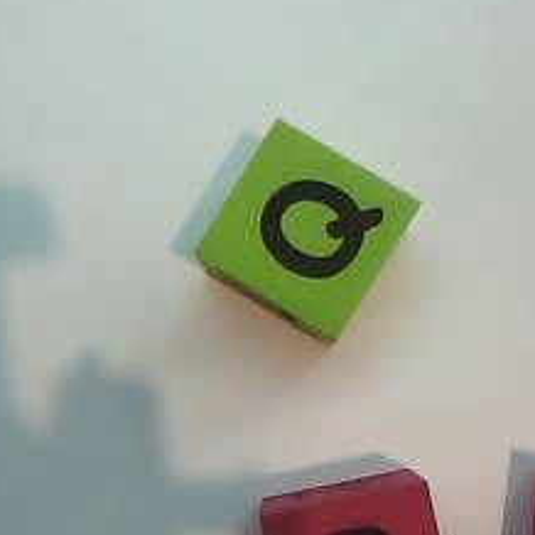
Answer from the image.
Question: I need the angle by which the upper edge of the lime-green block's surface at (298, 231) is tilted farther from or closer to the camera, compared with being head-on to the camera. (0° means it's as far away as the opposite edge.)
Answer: 7 degrees farther.

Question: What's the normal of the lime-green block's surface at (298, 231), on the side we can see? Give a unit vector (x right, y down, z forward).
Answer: x=-0.01, y=-0.10, z=-1.00

